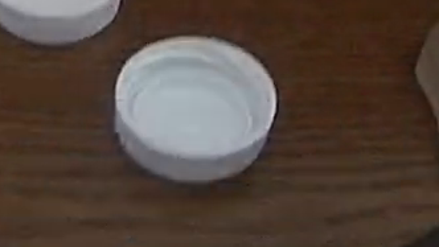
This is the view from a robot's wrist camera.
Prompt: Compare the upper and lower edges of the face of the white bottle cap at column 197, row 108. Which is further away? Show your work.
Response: Normal (right, down, forward): (0.07, -0.61, -0.79)
Result: upper

